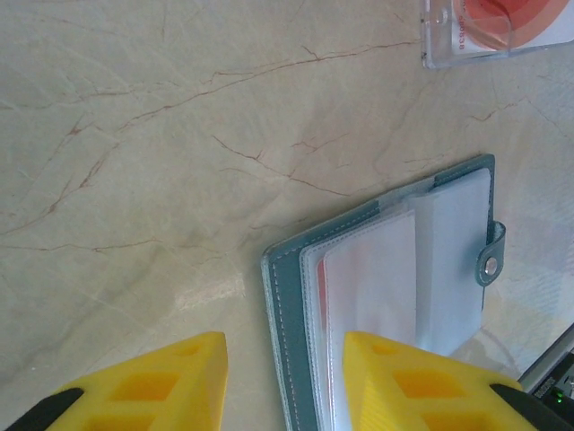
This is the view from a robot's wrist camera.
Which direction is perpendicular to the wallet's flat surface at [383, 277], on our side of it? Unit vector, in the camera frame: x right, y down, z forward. [0.59, 0.21, -0.78]
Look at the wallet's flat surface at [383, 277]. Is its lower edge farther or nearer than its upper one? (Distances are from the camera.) farther
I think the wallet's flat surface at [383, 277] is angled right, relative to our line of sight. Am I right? yes
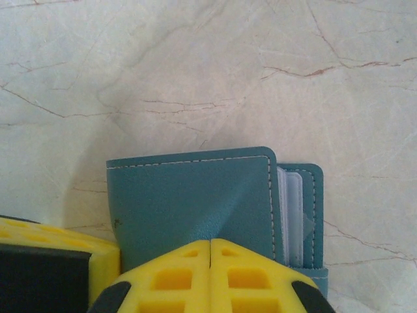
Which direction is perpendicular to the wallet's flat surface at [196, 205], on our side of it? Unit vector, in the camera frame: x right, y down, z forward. [-0.06, 0.02, -1.00]
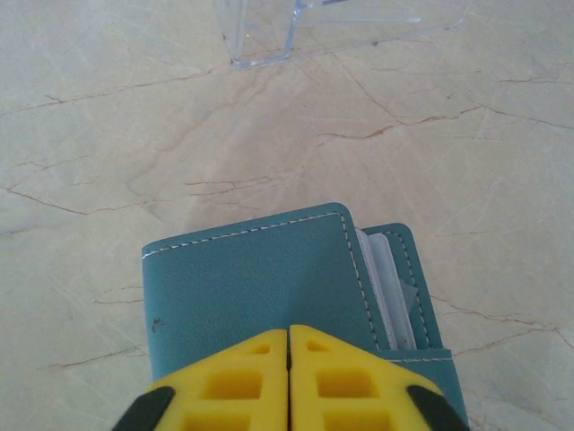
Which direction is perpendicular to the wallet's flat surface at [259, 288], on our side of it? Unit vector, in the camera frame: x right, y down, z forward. [0.01, -0.34, -0.94]
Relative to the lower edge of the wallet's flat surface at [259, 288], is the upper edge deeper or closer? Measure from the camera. deeper
